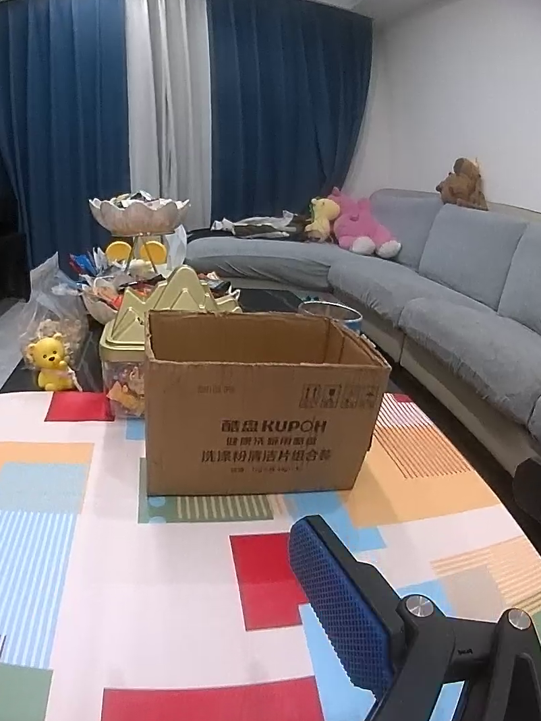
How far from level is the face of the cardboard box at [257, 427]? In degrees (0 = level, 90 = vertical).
89 deg.
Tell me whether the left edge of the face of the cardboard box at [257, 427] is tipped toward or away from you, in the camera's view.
Toward me.
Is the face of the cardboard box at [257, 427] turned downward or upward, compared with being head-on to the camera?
Downward.
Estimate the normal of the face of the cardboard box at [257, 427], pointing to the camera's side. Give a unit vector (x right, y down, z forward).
(0.25, 0.40, -0.88)
